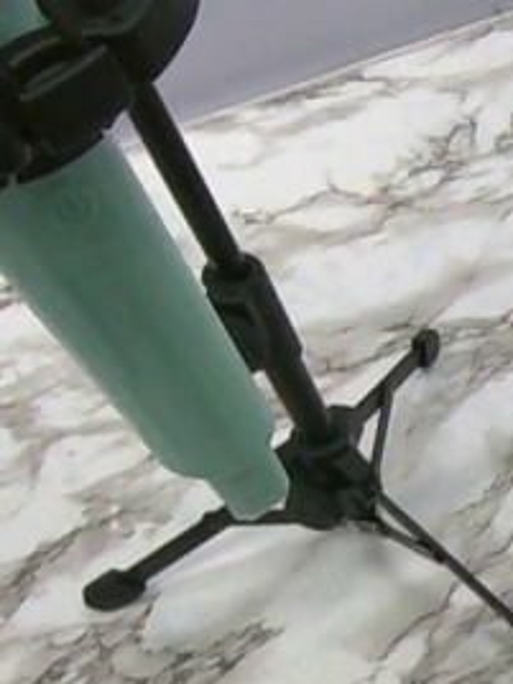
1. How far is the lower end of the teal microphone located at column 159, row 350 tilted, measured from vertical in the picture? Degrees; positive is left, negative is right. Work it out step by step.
Ends: lower column 267, row 511; upper column 27, row 158
Result: -34
